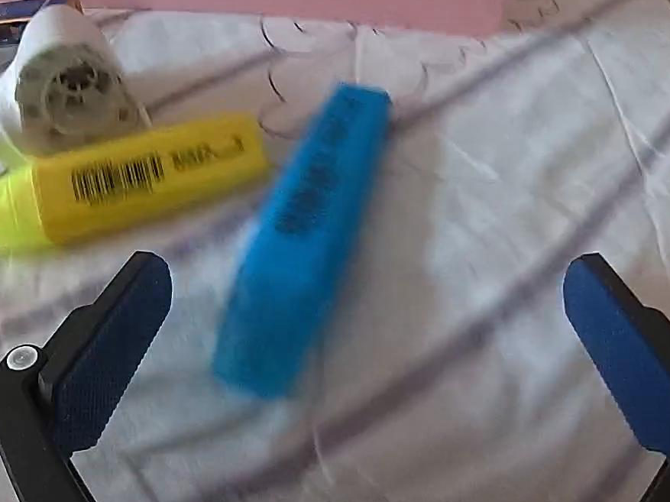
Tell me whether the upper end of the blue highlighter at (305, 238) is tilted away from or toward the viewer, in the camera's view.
Away from the viewer
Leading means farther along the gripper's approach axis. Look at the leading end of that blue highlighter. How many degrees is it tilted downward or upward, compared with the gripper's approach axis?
30 degrees upward
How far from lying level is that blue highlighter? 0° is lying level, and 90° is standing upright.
1 degree
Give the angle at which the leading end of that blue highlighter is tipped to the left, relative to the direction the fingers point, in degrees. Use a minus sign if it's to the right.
-18
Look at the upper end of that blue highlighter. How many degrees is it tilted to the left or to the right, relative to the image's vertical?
23 degrees to the right
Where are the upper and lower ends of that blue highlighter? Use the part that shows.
(369, 86) and (242, 390)
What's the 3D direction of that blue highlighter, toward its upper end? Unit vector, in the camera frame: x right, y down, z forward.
(0.31, -0.83, 0.46)
